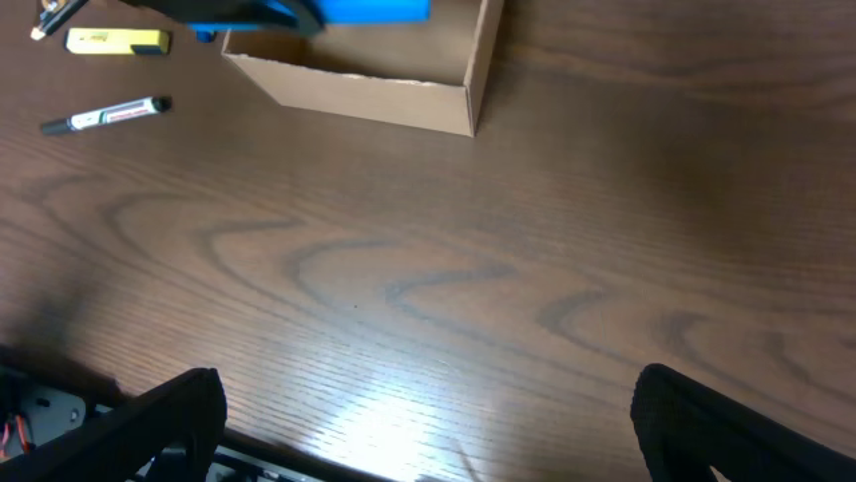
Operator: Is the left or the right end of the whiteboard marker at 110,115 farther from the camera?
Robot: the left end
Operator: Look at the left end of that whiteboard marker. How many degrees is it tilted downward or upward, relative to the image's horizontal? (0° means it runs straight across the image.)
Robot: downward by 13°
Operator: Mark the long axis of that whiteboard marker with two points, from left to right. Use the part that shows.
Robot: 41,131 and 171,101
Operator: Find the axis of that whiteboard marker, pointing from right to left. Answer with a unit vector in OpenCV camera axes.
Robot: [-0.98, 0.16, 0.13]
